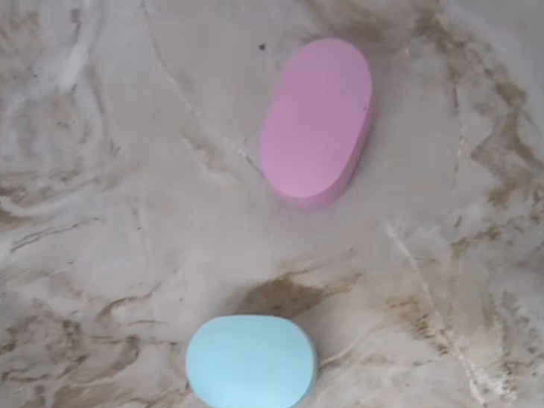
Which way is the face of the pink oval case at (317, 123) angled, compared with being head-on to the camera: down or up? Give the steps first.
Normal (right, down, forward): (-0.26, -0.30, -0.92)
Result: up
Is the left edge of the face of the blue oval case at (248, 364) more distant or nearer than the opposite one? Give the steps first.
Normal (right, down, forward): (-0.22, -0.31, -0.92)
Result: more distant
